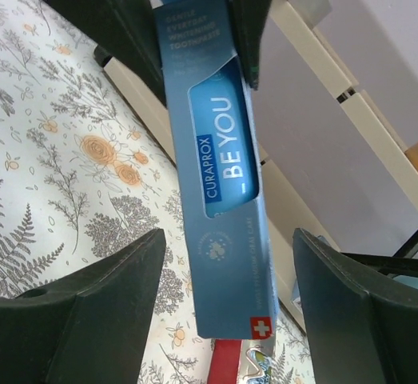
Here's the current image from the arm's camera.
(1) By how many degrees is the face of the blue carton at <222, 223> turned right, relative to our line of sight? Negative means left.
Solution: -19
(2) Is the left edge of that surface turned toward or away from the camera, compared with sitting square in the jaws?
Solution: Away from the camera
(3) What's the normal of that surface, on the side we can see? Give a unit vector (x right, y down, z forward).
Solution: (-0.37, 0.00, -0.93)
